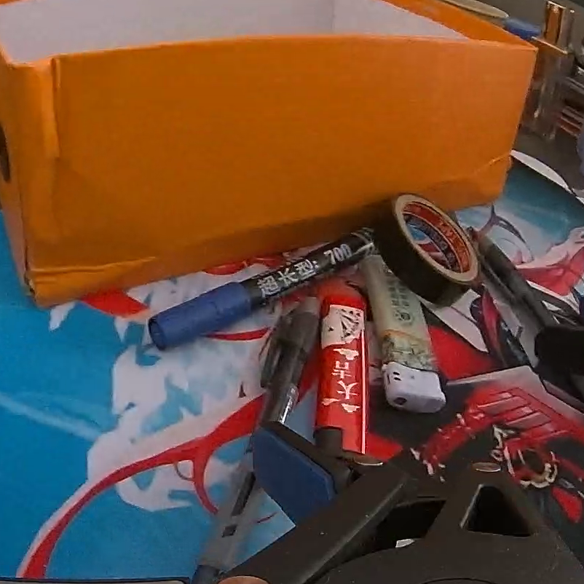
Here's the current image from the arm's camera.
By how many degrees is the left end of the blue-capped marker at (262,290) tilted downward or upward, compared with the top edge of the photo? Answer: 25° down
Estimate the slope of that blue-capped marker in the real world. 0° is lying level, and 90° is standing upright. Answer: 1°
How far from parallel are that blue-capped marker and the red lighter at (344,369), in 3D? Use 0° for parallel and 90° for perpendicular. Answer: 47°
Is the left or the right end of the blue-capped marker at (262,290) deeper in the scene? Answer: right
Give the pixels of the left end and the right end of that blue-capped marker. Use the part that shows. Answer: (149,340) and (373,238)
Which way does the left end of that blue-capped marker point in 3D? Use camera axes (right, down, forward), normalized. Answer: x=-0.74, y=0.35, z=-0.57
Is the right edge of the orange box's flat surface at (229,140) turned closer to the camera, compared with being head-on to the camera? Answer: nope
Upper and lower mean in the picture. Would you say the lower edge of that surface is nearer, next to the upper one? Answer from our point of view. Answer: nope
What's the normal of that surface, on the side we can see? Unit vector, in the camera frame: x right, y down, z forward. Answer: x=0.50, y=0.60, z=-0.63
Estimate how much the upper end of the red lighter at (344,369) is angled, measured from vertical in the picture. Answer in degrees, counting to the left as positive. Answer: 1
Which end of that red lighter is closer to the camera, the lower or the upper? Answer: lower
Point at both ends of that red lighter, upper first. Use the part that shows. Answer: (340,283) and (343,455)
